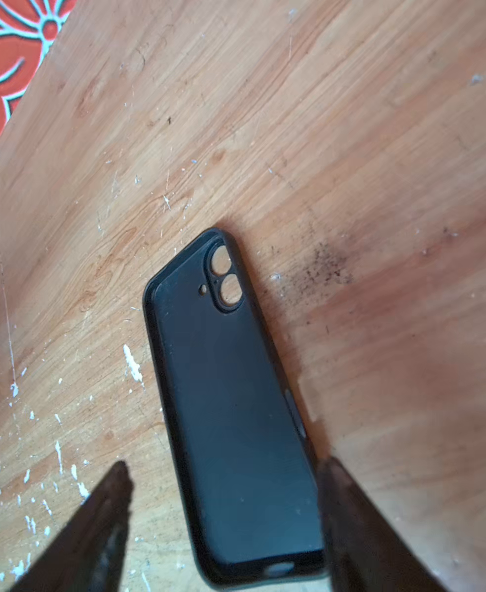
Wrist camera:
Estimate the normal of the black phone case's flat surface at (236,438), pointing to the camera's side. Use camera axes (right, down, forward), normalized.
[-0.56, -0.16, -0.82]
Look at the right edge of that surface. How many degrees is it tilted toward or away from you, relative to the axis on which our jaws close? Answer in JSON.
{"direction": "toward", "degrees": 36}
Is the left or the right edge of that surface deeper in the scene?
left
